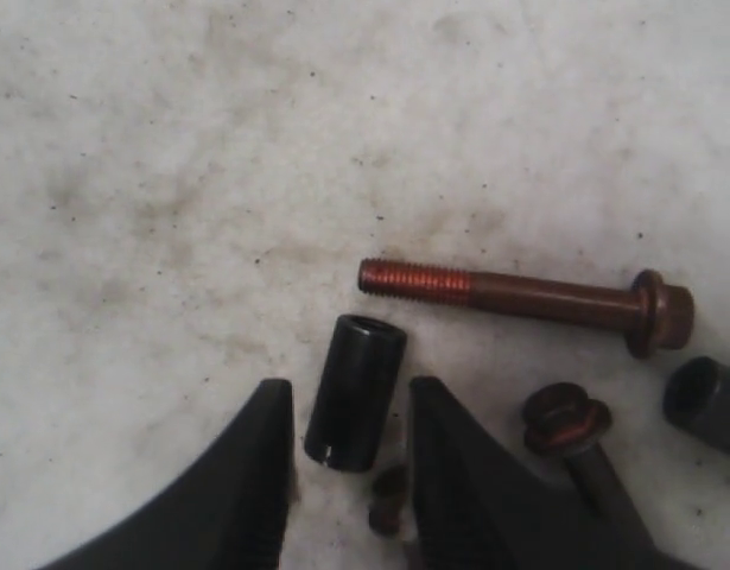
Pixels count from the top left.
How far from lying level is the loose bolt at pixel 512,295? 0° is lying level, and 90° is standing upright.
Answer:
5°
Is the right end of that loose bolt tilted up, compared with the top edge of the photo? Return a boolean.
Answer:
false
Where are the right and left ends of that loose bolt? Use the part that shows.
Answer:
693,322 and 358,273
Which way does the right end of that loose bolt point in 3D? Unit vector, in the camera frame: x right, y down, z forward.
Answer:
(0.98, 0.15, -0.14)
